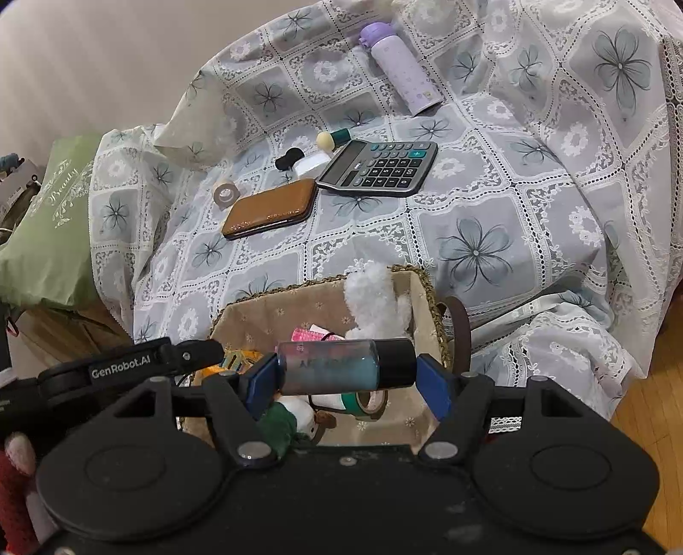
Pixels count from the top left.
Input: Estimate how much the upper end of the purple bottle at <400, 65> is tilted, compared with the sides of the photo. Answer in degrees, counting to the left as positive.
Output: 33
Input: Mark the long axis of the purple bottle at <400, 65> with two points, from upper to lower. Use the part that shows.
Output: <371, 23> and <426, 109>
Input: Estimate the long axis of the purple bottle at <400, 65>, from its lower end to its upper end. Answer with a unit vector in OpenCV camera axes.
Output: (-0.48, -0.85, -0.22)
